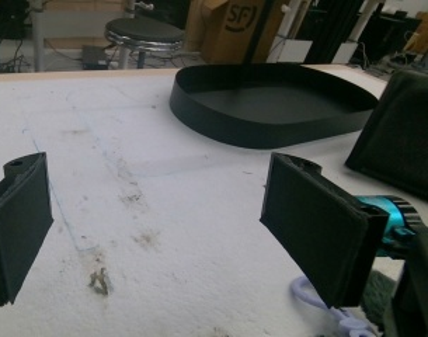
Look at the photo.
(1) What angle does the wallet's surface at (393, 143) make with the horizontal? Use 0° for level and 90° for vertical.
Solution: 85°.
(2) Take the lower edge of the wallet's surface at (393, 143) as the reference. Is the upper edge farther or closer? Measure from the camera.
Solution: Closer.
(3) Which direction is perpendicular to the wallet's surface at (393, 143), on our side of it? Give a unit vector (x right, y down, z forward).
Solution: x=-0.51, y=0.28, z=-0.81
